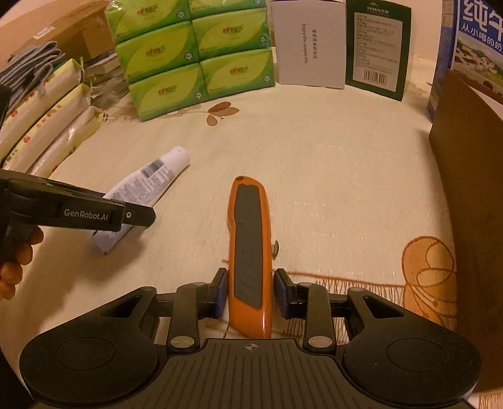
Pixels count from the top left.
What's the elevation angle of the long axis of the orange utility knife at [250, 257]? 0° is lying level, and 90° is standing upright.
2 degrees

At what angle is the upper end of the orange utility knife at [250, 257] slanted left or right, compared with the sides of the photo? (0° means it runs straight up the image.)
1 degree left

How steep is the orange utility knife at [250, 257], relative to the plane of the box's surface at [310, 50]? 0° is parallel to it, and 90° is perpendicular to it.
72 degrees

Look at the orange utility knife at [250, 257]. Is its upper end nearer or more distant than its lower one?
more distant

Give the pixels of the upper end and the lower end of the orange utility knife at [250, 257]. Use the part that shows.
[249, 176] and [252, 339]

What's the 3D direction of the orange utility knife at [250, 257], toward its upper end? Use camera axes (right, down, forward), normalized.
(-0.02, -0.71, 0.71)

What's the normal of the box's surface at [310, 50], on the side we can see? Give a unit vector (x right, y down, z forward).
(-0.28, 0.72, -0.63)

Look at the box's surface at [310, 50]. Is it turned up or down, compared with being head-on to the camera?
down

